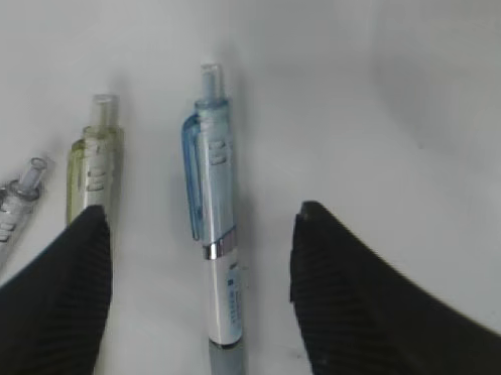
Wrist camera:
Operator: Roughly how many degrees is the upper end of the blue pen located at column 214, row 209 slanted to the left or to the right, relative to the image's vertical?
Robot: 5 degrees left
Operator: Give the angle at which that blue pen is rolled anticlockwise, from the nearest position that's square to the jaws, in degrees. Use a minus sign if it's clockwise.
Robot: 5
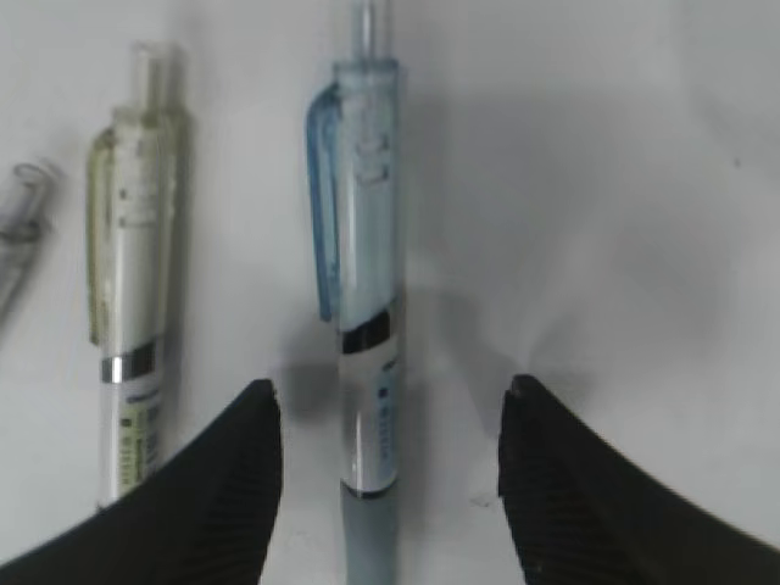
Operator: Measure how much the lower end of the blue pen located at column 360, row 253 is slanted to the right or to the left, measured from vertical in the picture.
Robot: 3 degrees right
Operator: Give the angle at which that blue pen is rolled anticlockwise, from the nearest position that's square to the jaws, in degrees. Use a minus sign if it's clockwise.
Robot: 2
